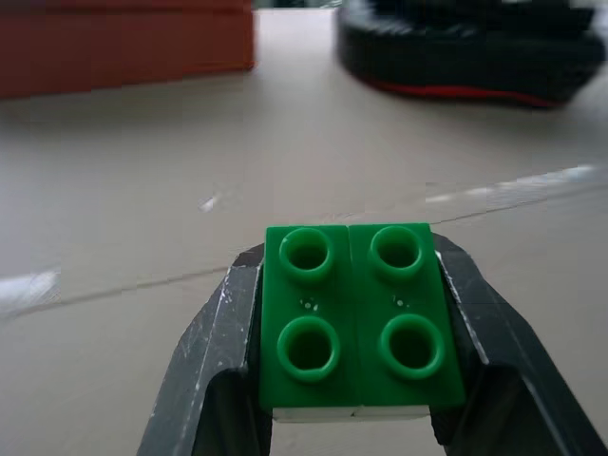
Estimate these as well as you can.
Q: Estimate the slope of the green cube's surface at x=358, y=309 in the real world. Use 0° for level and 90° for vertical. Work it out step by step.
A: Normal (right, down, forward): (-0.03, -0.47, -0.88)
Up: (0.05, -0.72, -0.69)
Result: 19°
